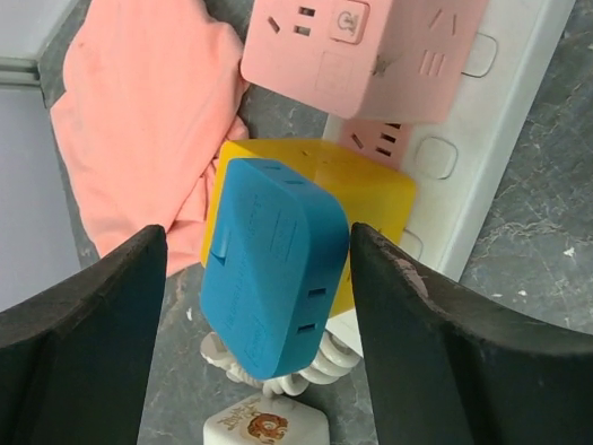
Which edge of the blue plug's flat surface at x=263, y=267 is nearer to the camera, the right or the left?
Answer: the right edge
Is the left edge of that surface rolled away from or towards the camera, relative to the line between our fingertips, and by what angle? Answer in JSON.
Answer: {"direction": "away", "degrees": 53}
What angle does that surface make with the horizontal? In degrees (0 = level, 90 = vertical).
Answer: 9°
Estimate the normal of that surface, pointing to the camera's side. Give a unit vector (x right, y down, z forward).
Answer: (-0.76, 0.05, -0.65)
